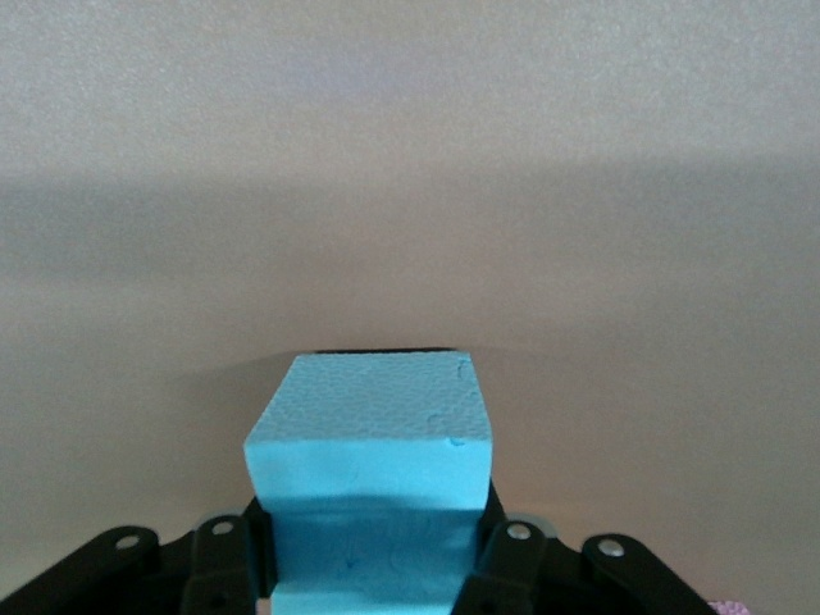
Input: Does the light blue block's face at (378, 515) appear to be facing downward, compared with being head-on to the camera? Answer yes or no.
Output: yes
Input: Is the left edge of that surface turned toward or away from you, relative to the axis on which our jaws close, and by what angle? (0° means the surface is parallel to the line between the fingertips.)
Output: away by 1 degree
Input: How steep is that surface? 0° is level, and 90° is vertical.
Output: 4 degrees
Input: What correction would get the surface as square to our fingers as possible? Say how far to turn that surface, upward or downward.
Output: turn it up by 11 degrees
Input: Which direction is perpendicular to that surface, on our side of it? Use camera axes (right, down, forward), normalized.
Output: (-0.02, 0.26, -0.96)
